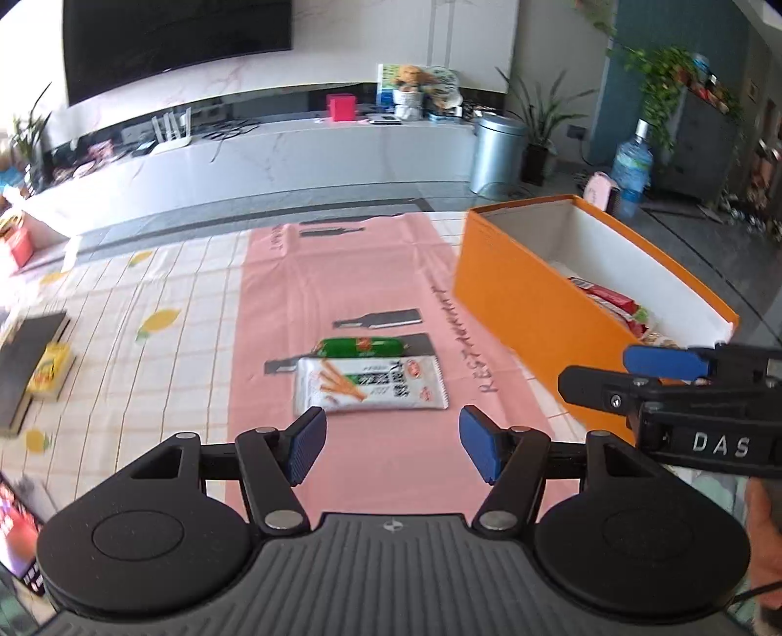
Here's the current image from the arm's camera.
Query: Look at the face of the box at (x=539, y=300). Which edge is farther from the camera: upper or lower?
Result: Lower.
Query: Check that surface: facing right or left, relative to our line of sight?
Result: Left.
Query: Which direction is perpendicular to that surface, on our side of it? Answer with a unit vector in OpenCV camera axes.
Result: (-0.87, 0.30, -0.39)
